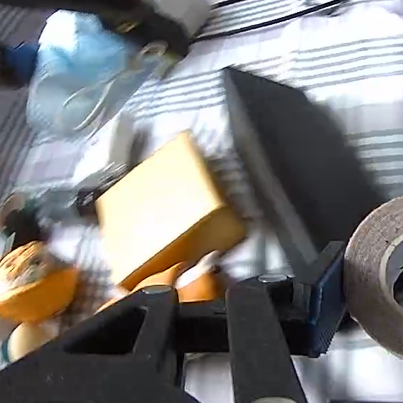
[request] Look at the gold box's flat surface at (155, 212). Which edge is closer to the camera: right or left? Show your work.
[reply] Normal (right, down, forward): [-0.55, -0.53, -0.65]
Result: Right.
